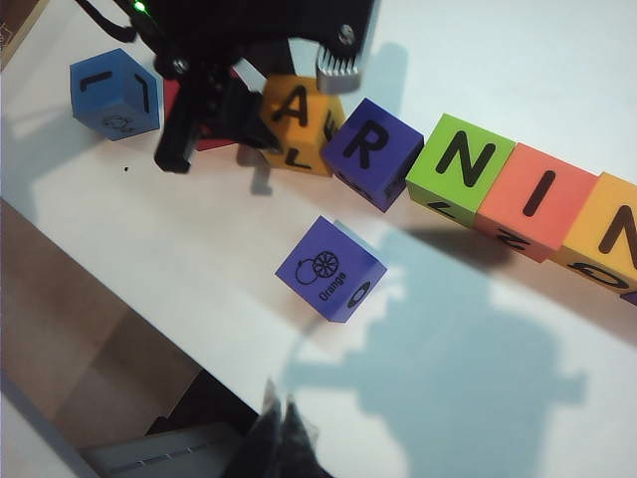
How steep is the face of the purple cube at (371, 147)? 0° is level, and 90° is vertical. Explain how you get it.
Normal (right, down, forward): [-0.27, -0.15, -0.95]
Up: [-0.27, -0.18, -0.95]
Result: 1°
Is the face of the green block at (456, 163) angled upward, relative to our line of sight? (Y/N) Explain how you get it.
Normal (right, down, forward): [-0.28, -0.18, -0.94]
Result: Y
